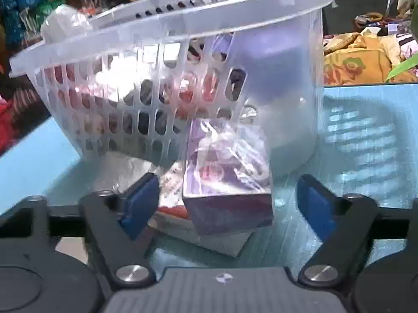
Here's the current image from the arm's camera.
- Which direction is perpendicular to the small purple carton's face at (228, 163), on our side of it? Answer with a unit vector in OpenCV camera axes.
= [-0.09, -0.70, -0.71]
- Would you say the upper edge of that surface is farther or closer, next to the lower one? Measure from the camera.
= farther
